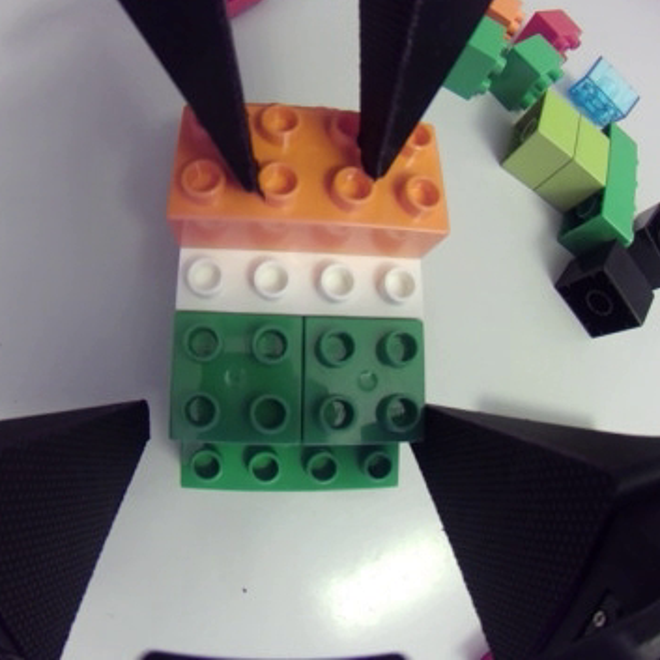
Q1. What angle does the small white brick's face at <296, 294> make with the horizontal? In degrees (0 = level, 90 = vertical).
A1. 4 degrees

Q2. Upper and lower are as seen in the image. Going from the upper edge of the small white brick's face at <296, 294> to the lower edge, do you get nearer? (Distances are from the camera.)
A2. yes

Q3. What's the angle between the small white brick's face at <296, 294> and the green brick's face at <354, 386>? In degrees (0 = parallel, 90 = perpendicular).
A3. 4 degrees

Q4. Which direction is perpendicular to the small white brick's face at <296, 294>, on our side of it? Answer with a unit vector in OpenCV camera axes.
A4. [0.17, -0.08, -0.98]

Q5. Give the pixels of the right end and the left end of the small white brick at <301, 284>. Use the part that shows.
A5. <424, 291> and <177, 279>

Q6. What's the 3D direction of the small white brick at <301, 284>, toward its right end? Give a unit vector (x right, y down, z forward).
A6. [0.99, 0.04, 0.17]

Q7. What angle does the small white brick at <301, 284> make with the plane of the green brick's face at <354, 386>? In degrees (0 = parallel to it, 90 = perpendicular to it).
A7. 4 degrees

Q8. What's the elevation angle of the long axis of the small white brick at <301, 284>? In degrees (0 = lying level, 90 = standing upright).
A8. 1 degree

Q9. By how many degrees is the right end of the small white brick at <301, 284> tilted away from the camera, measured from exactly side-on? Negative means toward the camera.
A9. 6

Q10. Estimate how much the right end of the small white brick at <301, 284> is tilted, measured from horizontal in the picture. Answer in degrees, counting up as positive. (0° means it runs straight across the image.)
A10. -3

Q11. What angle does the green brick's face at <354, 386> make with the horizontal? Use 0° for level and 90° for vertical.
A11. 6 degrees

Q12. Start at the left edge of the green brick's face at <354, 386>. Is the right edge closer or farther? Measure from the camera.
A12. farther

